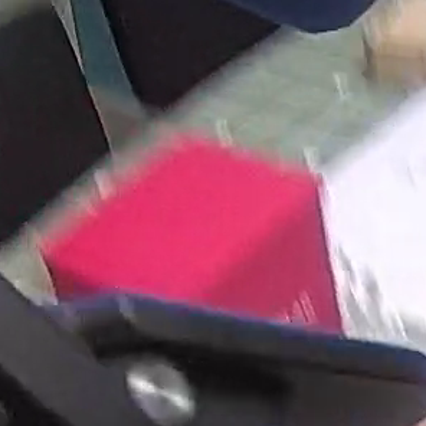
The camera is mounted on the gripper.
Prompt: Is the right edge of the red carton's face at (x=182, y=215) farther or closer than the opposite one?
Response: closer

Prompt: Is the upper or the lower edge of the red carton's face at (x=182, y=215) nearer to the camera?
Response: lower

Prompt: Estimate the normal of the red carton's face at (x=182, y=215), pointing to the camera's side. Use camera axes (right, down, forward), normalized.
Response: (-0.23, -0.82, -0.52)

